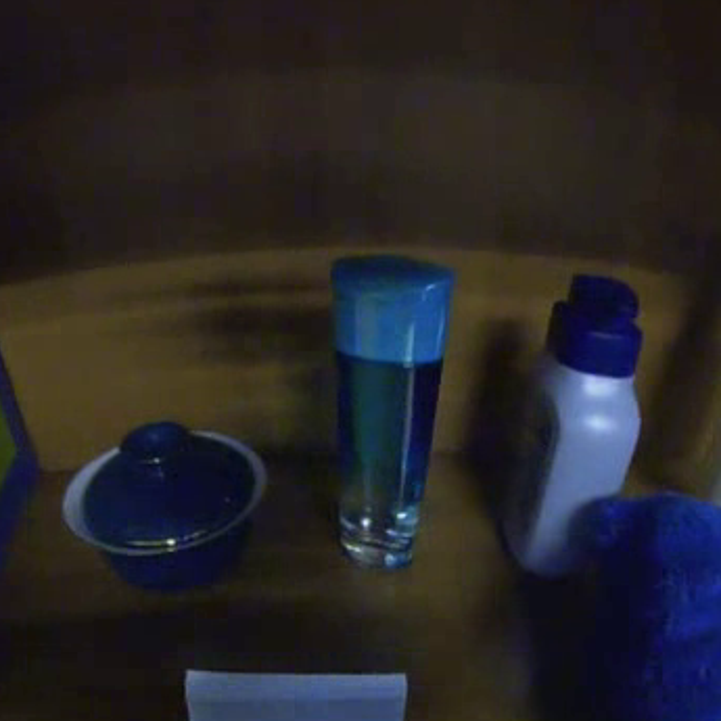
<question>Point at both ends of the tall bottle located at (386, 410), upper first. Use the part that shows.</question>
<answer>(395, 255) and (374, 566)</answer>
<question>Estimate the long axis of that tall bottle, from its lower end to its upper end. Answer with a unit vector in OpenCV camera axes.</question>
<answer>[0.03, -0.88, -0.47]</answer>
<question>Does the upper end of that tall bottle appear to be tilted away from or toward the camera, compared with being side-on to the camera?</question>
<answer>Toward the camera</answer>
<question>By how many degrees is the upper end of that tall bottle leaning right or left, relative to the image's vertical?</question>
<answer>4 degrees right</answer>
